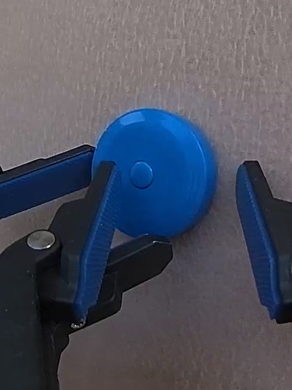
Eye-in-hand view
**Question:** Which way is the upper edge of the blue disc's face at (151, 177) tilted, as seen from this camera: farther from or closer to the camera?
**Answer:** Closer.

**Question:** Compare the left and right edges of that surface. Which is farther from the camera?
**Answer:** Left.

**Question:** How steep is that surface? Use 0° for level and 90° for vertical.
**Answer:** 8 degrees.

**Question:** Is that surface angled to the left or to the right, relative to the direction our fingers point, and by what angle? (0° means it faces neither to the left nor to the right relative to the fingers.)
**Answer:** 25 degrees left.

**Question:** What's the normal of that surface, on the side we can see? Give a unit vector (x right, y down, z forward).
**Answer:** (-0.48, 0.20, -0.86)

